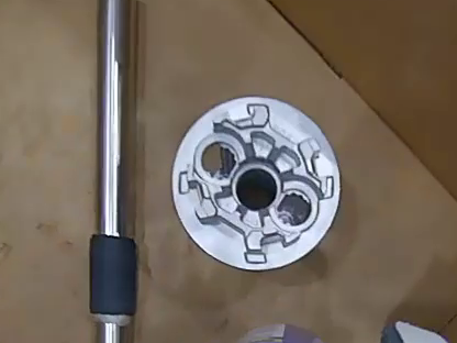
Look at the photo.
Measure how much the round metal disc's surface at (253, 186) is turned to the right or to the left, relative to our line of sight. to the left by 2°
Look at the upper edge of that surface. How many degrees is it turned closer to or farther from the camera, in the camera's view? farther from the camera by 5°
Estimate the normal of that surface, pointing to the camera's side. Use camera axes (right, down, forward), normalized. [-0.08, -0.11, -0.99]
